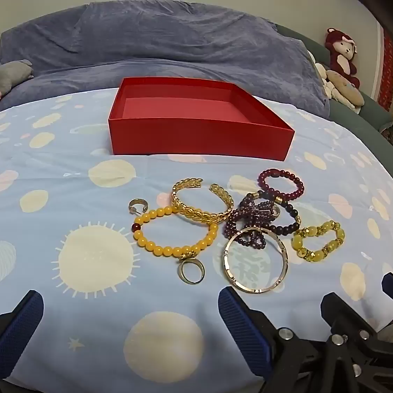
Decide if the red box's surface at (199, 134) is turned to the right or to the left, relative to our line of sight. to the right
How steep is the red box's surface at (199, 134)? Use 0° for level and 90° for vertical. 89 deg
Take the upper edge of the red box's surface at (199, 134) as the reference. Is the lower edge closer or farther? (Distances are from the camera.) farther
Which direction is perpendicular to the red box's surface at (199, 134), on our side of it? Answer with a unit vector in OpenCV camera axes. x=0.16, y=0.70, z=-0.70
